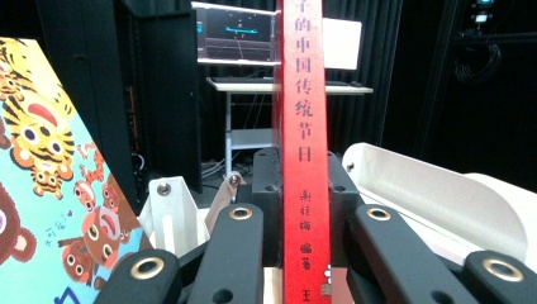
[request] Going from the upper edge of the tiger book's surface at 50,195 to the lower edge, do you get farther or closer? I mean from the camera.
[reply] closer
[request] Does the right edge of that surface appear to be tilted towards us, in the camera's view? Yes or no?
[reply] no
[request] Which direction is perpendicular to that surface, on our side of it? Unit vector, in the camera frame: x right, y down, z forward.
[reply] x=0.94, y=-0.33, z=0.06
